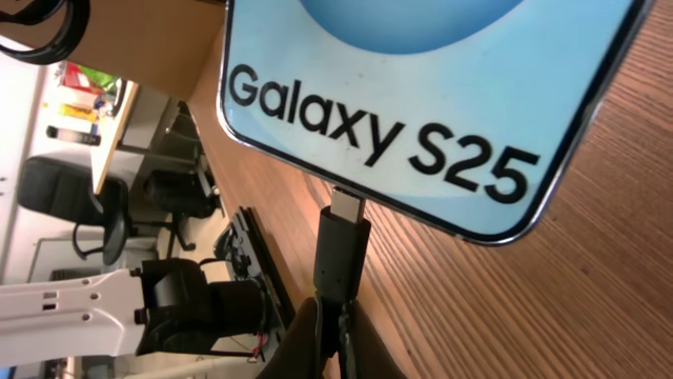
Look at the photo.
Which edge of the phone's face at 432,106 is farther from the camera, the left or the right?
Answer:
the left edge
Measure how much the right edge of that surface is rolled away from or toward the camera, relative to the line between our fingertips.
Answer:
28° toward the camera
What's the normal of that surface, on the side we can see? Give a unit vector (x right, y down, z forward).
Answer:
x=-0.47, y=0.20, z=-0.86
